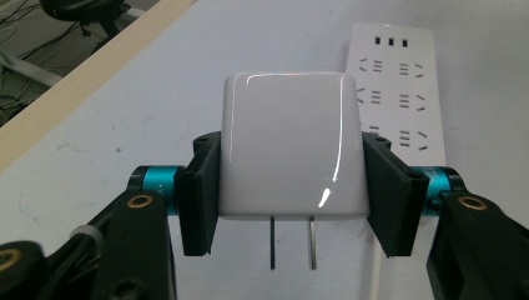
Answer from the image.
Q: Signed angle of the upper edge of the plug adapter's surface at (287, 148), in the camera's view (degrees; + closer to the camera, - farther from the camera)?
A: -17
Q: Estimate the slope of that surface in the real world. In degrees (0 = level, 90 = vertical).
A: 15 deg
